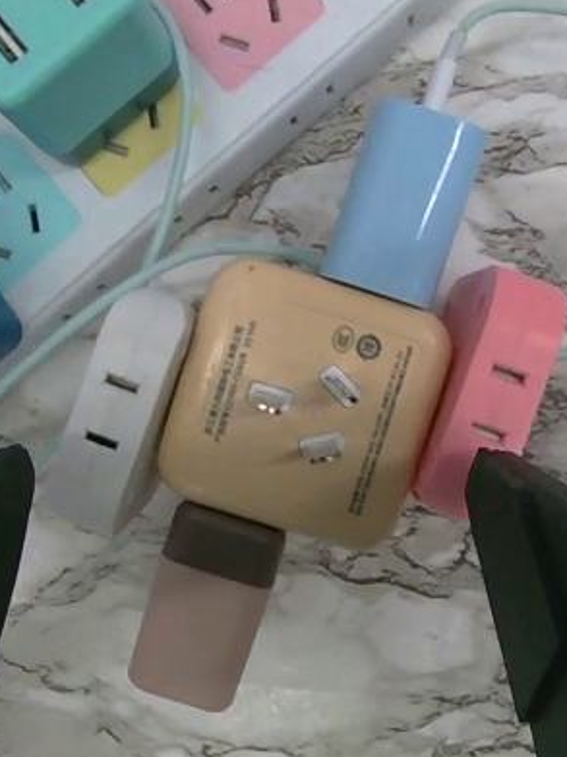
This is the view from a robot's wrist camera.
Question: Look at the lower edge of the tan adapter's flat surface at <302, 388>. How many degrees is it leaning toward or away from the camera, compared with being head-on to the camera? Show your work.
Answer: Normal (right, down, forward): x=-0.03, y=0.04, z=-1.00
Result: away from the camera by 3 degrees

